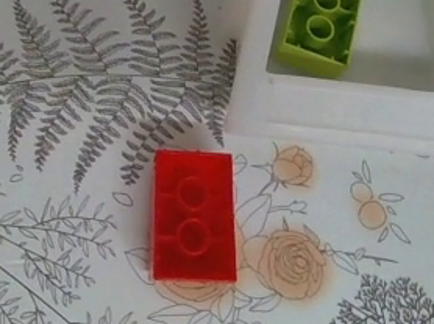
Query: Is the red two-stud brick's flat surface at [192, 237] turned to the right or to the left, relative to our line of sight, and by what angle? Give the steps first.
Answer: Normal (right, down, forward): (0.08, -0.19, -0.98)
Result: 3 degrees right
